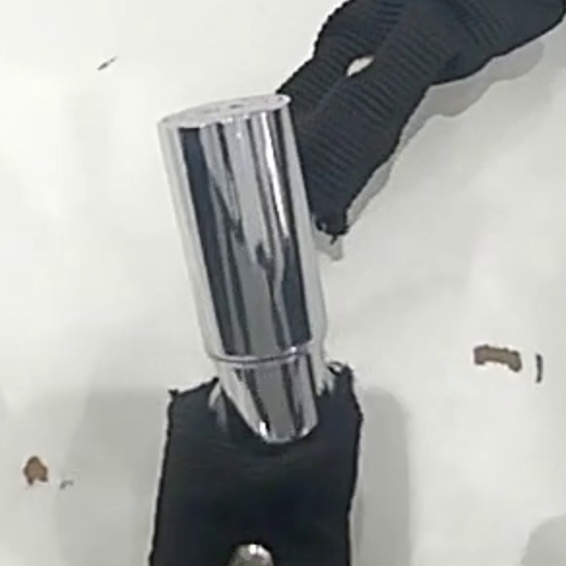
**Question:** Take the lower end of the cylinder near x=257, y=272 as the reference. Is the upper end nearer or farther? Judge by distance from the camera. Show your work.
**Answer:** Ends: upper x=226, y=102; lower x=287, y=441
Axis, lower to upper (right, down, forward): x=-0.17, y=-0.96, z=-0.22
Result: nearer

